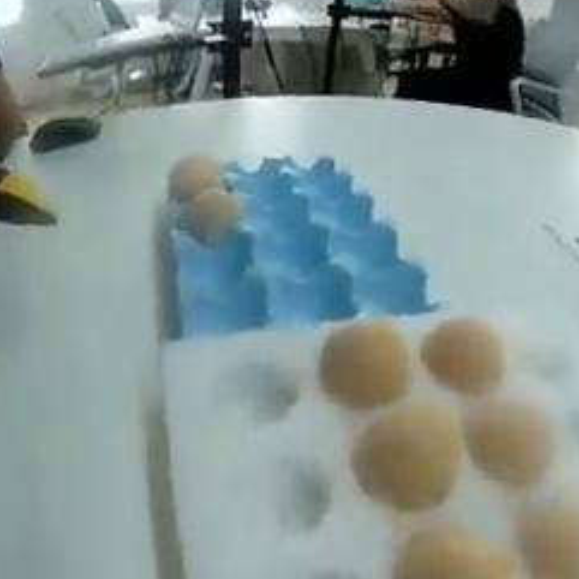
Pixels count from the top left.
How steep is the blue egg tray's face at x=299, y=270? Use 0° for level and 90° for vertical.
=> 3 degrees
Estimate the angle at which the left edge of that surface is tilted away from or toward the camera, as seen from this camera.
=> 5 degrees toward
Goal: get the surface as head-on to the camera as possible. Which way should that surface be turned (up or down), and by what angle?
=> turn it 54 degrees down
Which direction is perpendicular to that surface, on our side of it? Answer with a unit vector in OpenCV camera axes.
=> x=0.04, y=-0.79, z=-0.62
